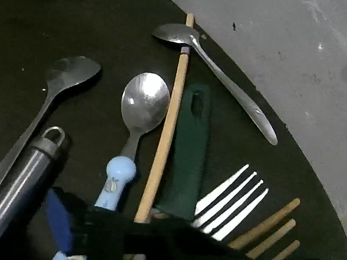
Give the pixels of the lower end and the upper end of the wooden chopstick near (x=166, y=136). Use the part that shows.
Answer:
(x=139, y=223) and (x=185, y=48)
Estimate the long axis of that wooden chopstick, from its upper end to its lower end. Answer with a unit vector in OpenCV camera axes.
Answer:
[-0.18, 0.73, -0.66]
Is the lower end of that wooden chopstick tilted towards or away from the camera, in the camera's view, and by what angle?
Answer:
towards by 44 degrees
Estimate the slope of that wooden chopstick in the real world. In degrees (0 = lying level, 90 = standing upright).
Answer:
2 degrees
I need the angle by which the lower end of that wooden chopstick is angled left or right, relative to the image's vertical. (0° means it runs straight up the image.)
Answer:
left by 15 degrees
